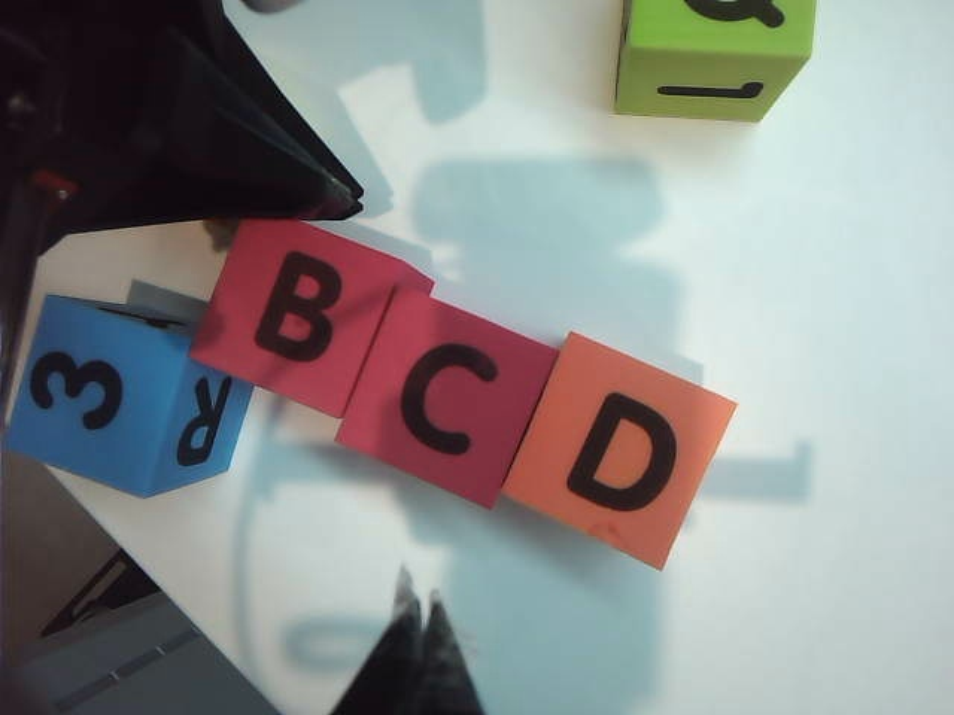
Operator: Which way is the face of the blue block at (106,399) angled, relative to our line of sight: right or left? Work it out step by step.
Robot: Normal (right, down, forward): x=-0.13, y=-0.03, z=-0.99
Result: Left
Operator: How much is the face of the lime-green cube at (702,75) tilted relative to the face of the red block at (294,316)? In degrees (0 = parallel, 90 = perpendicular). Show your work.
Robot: Normal (right, down, forward): x=-0.10, y=1.00, z=-0.01
Other normal: x=-0.11, y=0.00, z=-0.99
Result: 89 deg
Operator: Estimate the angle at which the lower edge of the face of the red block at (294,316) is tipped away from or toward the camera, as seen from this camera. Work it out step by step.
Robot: Normal (right, down, forward): x=-0.11, y=0.00, z=-0.99
Result: 4 deg toward
